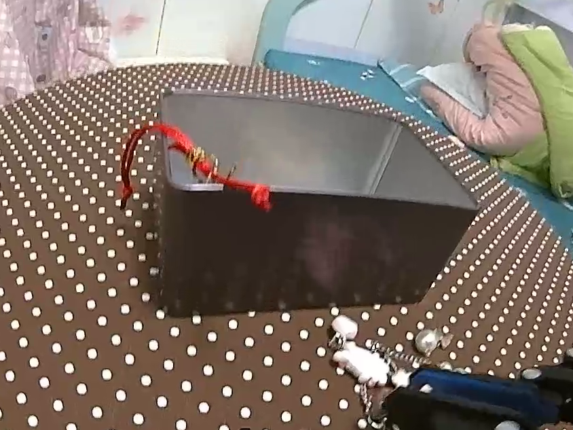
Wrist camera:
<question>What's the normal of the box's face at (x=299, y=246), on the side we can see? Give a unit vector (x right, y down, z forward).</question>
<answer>(0.27, 0.61, -0.74)</answer>
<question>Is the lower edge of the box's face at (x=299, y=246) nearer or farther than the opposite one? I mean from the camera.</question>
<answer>farther</answer>
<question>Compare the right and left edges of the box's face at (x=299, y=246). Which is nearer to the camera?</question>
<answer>left</answer>
